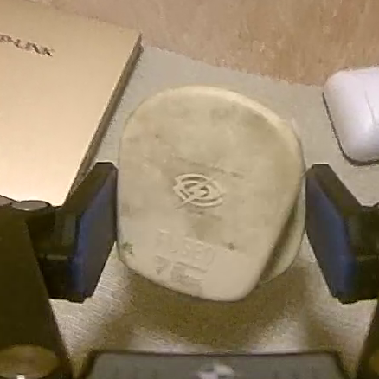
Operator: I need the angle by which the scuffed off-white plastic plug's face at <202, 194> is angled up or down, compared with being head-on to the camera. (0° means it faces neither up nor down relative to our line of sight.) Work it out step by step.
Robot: Normal (right, down, forward): [-0.22, 0.10, -0.97]
Result: 6 deg down
